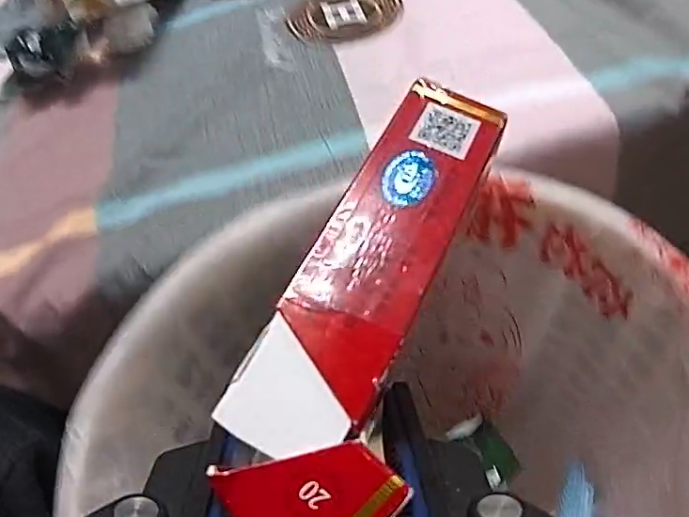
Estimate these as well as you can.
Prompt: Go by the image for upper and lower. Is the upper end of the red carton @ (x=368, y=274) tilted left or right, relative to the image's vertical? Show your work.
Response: Ends: upper (x=470, y=93); lower (x=262, y=453)
Result: right

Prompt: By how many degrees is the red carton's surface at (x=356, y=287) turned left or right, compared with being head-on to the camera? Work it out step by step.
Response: Normal (right, down, forward): [-0.11, -0.52, -0.85]
Result: left by 6°

